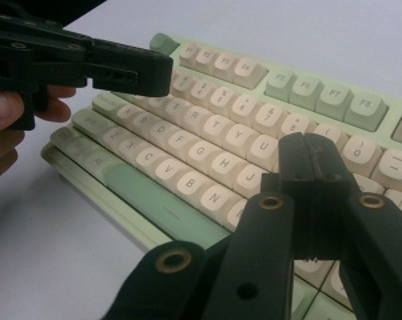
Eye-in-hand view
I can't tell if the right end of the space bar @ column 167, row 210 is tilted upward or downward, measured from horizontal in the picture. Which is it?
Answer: Down.
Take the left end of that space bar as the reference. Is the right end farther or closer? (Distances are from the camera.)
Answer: Closer.
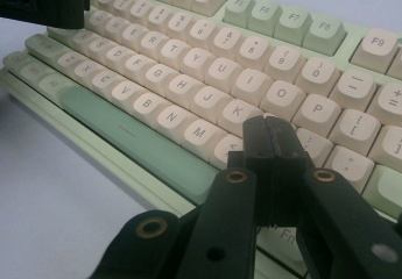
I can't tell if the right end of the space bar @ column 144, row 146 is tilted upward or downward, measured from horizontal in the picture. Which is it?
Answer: Down.
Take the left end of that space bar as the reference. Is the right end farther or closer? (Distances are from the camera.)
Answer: Closer.
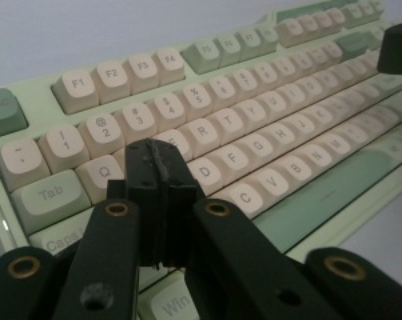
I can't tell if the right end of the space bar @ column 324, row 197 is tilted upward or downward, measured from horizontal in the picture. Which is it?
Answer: Up.
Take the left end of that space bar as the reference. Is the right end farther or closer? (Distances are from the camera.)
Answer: Farther.
